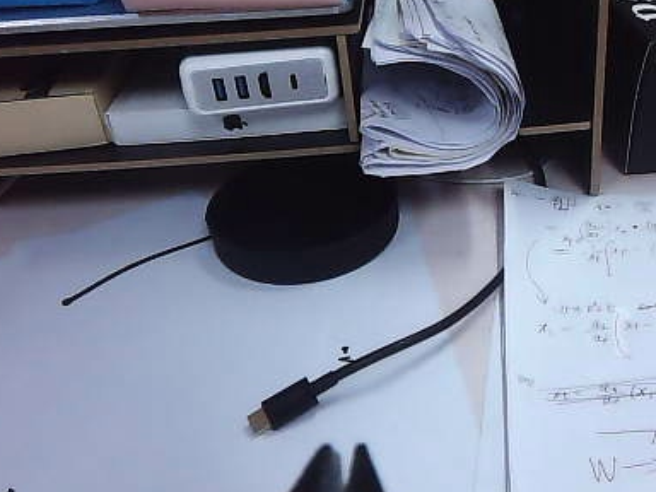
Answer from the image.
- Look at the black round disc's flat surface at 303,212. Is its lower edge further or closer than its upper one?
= Closer.
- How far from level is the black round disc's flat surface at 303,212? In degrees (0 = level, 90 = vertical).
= 1°.
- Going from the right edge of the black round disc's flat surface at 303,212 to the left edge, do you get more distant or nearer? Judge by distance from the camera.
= More distant.
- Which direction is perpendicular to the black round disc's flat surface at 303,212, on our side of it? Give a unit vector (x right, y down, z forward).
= [-0.14, -0.79, -0.59]
